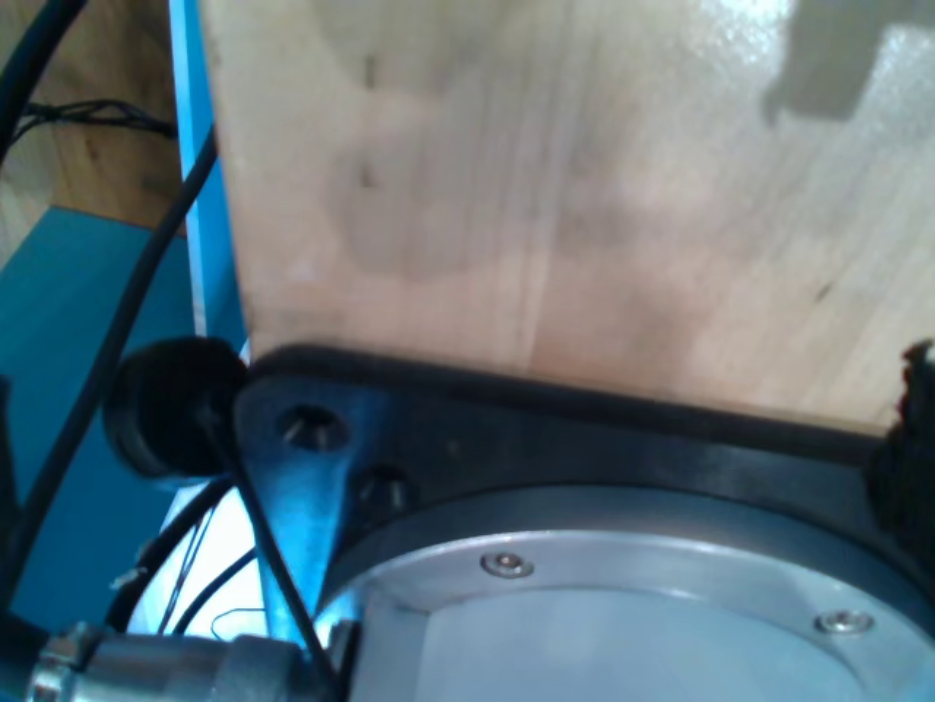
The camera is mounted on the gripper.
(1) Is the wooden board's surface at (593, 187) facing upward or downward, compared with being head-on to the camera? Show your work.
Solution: Normal (right, down, forward): x=-0.14, y=0.70, z=-0.70
Result: down
